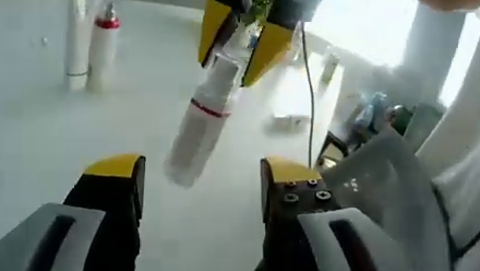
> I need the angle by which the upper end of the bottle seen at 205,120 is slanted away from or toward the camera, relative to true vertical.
7° away from the camera.
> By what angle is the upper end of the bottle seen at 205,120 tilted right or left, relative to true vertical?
2° right.
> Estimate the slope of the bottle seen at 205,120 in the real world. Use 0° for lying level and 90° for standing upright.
83°.
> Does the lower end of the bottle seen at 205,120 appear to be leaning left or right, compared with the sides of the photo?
Left.
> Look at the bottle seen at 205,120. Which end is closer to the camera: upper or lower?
The upper end.
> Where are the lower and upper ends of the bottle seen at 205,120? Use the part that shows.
176,183 and 232,56
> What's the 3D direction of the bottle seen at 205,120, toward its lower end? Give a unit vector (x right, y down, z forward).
[-0.41, 0.80, 0.43]
